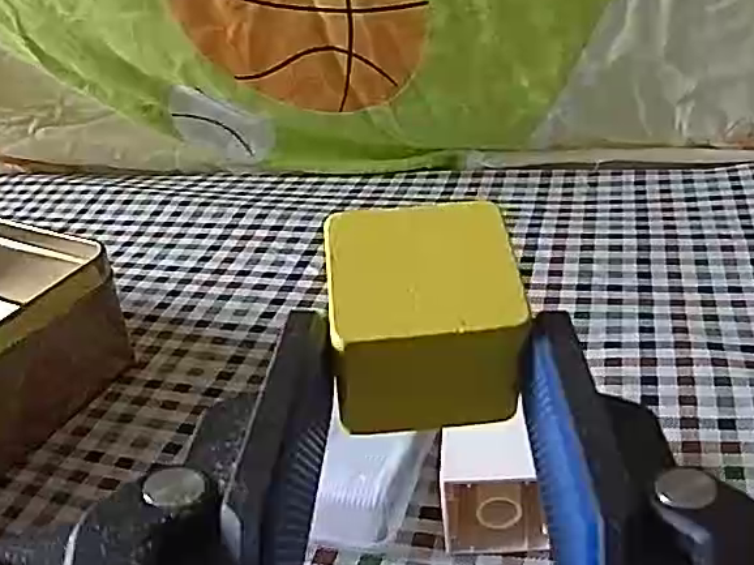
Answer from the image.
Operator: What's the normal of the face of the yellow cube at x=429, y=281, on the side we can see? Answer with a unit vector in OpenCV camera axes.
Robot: [-0.07, -0.64, -0.76]
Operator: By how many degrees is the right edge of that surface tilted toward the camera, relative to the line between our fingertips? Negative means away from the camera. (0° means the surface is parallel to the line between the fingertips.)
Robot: 2
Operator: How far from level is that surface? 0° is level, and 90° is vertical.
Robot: 21°
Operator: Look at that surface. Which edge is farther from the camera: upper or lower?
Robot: Upper
